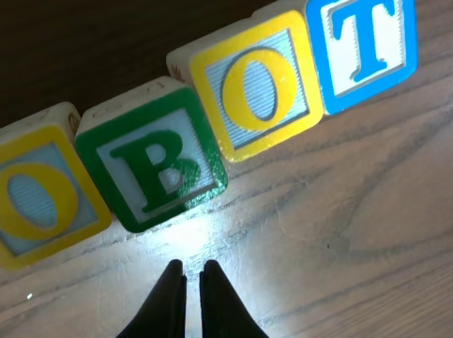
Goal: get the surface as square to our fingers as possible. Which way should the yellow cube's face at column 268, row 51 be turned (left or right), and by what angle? turn it 12° left
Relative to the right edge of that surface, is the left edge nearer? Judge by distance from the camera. yes
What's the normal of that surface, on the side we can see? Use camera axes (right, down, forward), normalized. x=0.31, y=0.34, z=-0.88
